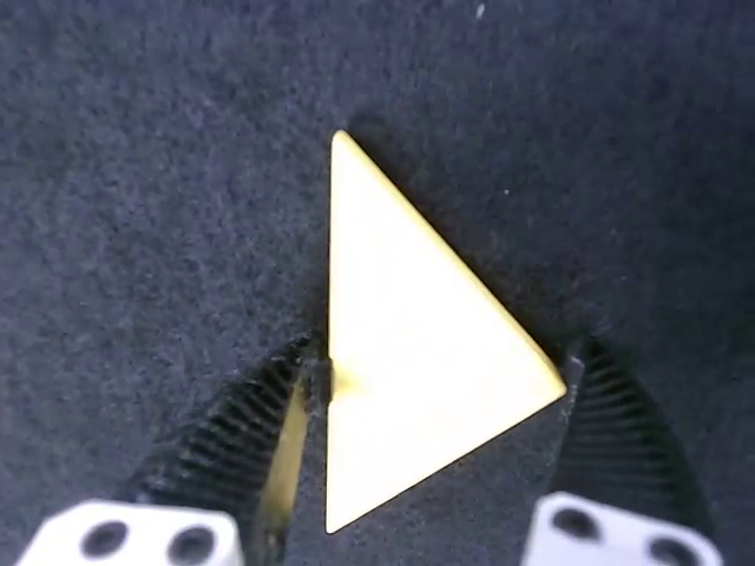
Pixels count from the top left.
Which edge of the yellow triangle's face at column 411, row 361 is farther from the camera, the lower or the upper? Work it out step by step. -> Normal (right, down, forward): x=-0.07, y=0.40, z=-0.91
Result: Lower.
